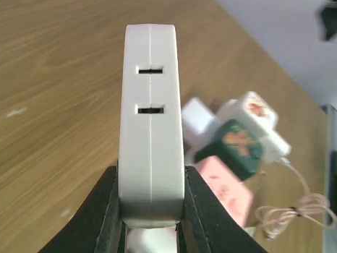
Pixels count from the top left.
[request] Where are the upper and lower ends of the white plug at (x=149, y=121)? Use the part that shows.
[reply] (x=151, y=24) and (x=147, y=227)
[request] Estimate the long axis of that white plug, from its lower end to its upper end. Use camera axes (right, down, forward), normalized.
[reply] [0.00, -0.96, 0.28]
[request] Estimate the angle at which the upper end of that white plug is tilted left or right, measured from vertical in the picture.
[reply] right by 1°
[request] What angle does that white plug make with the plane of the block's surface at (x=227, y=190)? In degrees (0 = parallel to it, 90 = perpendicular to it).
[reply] 15°
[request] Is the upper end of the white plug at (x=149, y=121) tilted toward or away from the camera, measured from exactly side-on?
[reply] away from the camera
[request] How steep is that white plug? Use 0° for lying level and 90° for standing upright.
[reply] 13°
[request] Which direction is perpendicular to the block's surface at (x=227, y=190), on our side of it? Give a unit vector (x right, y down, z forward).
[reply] [0.56, -0.48, -0.67]
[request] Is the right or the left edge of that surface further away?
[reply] the right edge
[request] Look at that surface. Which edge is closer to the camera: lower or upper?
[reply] the lower edge
